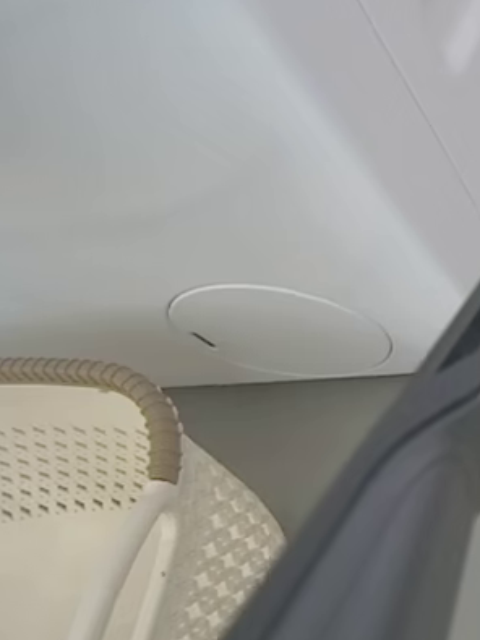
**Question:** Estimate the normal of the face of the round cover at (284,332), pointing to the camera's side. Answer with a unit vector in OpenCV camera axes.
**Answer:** [-0.27, 0.88, -0.39]

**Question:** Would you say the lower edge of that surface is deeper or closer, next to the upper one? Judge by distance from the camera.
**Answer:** Deeper.

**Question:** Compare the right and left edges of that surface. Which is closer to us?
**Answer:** Right.

